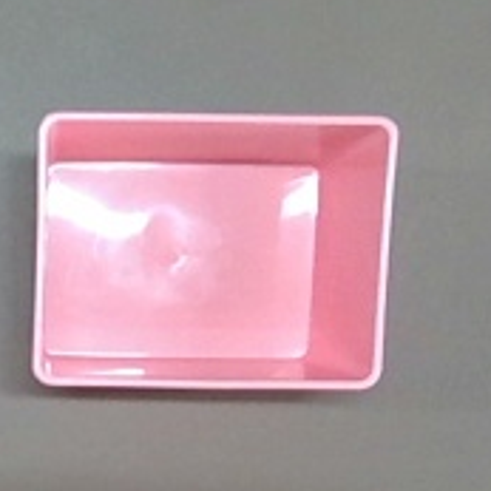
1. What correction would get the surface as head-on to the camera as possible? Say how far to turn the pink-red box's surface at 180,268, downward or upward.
turn it downward by 2°
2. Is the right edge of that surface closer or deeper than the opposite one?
deeper
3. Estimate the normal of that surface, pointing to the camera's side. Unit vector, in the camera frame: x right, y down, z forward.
(0.26, -0.06, -0.96)
